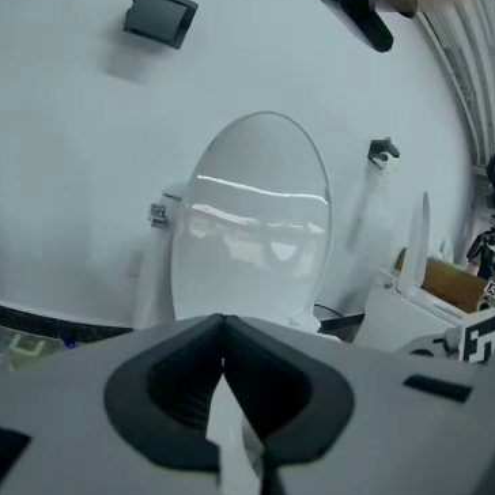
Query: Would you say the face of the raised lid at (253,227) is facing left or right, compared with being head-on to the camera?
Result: Right.
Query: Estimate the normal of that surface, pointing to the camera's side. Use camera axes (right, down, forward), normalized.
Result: [0.52, 0.18, -0.84]
